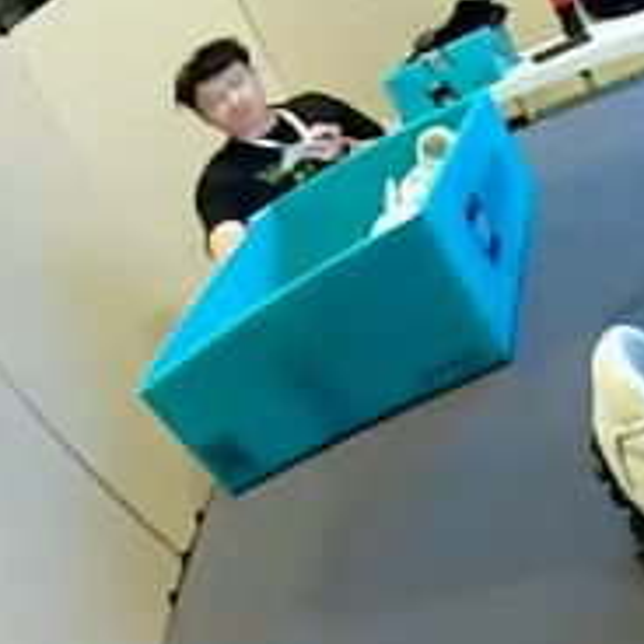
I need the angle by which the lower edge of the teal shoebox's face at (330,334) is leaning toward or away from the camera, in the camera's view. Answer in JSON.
{"direction": "away", "degrees": 34}
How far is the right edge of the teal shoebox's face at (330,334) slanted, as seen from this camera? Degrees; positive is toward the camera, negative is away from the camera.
15
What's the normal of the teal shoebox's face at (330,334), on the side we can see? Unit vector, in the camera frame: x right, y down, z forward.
[-0.23, 0.53, -0.81]
